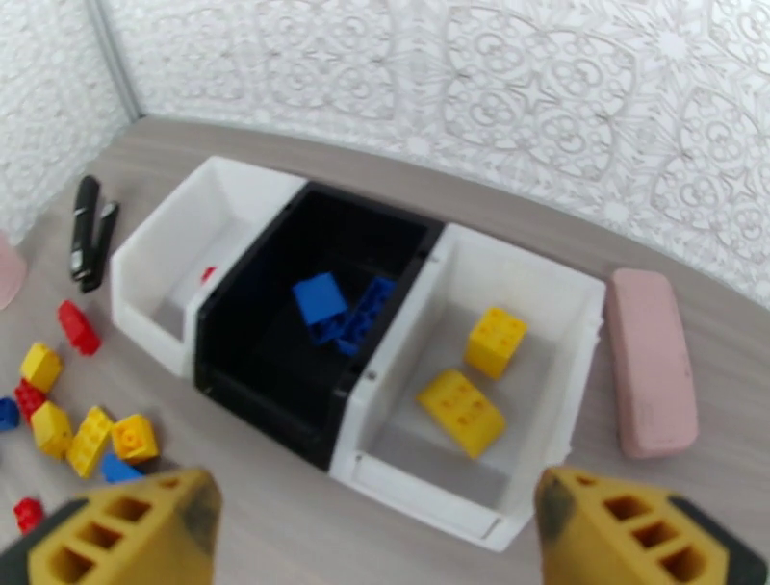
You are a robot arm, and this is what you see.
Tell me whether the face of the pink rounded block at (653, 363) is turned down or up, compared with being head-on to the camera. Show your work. Normal (right, down, forward): (-0.09, -0.56, -0.82)
Result: up
